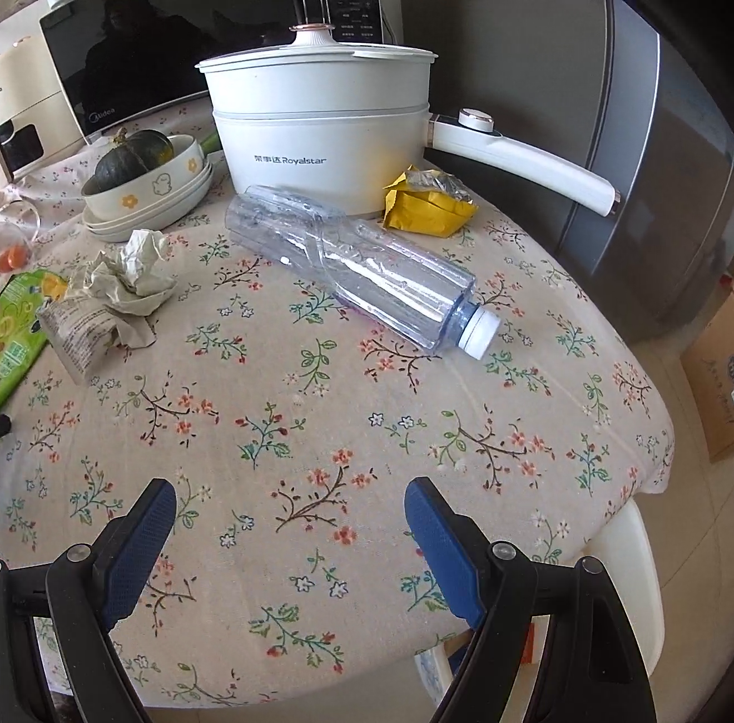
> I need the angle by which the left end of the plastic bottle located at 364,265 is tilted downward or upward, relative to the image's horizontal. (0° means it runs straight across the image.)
28 deg upward
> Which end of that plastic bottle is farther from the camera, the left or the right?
the left end
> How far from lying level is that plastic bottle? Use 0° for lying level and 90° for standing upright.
1 deg
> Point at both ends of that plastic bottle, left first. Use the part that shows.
230,203 and 490,343
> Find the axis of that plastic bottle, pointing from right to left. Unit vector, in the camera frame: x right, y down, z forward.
x=-0.77, y=-0.55, z=0.31
